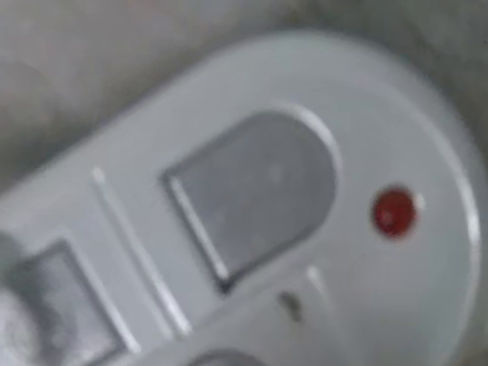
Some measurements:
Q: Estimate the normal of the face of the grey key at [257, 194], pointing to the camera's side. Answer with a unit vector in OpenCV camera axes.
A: (-0.08, 0.02, -1.00)
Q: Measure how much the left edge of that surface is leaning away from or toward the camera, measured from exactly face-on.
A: 4° away
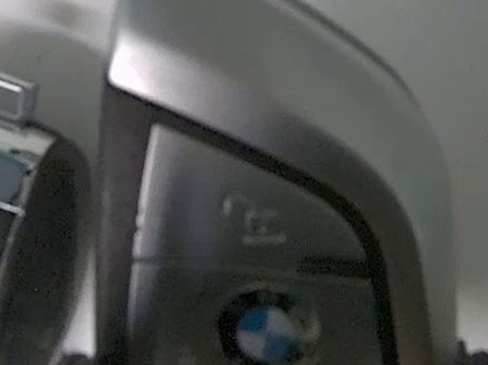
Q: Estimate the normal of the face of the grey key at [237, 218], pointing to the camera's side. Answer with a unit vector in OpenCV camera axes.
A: (0.08, 0.24, -0.97)
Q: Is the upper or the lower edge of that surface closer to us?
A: upper
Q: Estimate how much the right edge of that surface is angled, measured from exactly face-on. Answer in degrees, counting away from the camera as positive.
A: 4
